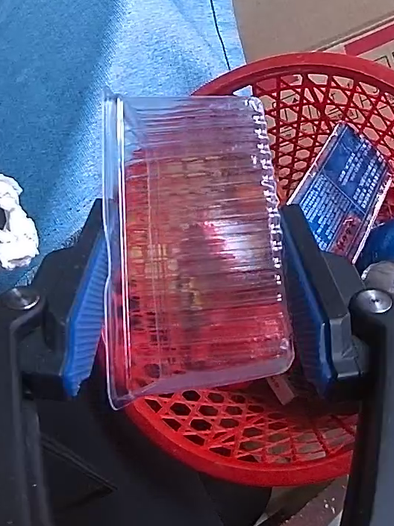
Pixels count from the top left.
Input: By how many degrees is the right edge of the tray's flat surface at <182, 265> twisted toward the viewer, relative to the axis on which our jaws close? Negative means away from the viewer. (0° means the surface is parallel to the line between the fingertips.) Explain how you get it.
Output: Normal (right, down, forward): (0.02, -0.11, -0.99)
Line between the fingertips: (1.00, 0.00, 0.01)
Result: 0
